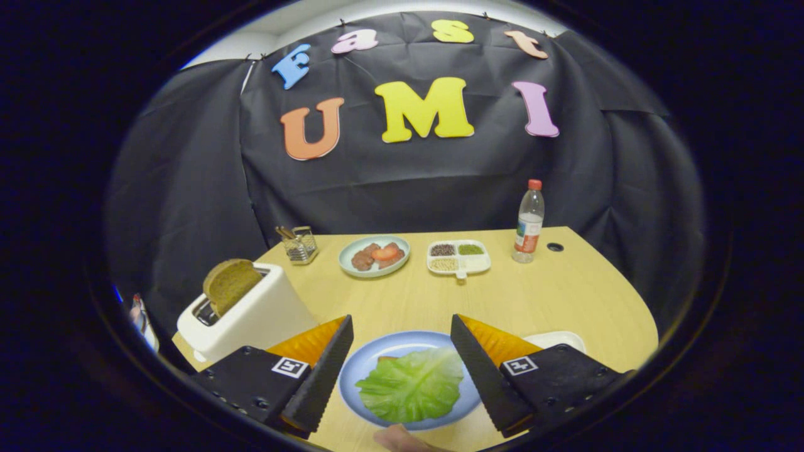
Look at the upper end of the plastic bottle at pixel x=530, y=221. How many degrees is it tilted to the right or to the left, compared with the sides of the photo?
9 degrees right
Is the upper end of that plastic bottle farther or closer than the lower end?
closer
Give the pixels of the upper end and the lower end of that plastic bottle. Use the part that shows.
x=534, y=179 and x=521, y=262
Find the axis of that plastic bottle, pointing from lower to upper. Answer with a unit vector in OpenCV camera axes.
(-0.02, -0.96, -0.28)
